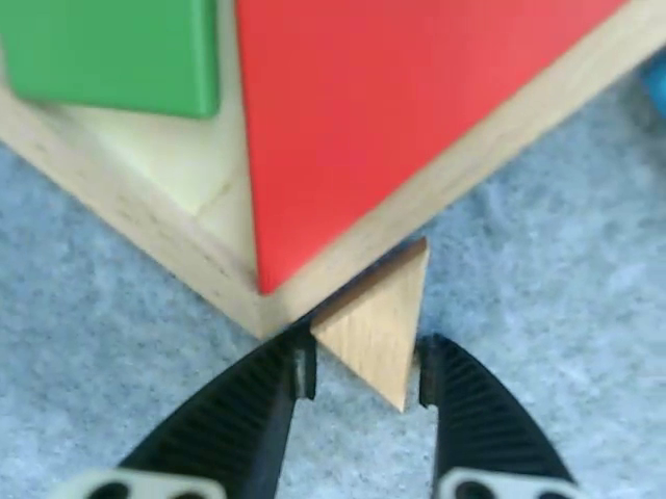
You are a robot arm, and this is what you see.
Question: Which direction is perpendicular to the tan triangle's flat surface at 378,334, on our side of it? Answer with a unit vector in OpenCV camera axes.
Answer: [-0.10, 0.48, -0.87]

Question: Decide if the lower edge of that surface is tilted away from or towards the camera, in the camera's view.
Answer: Away

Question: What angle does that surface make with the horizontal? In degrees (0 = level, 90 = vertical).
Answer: 2 deg

